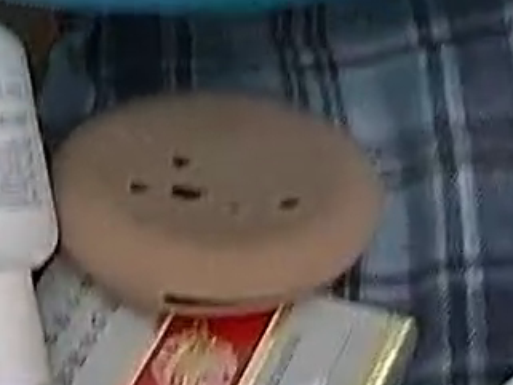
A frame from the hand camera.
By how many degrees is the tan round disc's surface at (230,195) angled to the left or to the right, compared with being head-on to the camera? Right by 1°
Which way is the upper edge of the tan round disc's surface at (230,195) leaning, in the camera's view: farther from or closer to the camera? Farther
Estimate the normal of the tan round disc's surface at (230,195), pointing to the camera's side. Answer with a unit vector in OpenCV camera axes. (0.02, -0.69, -0.72)
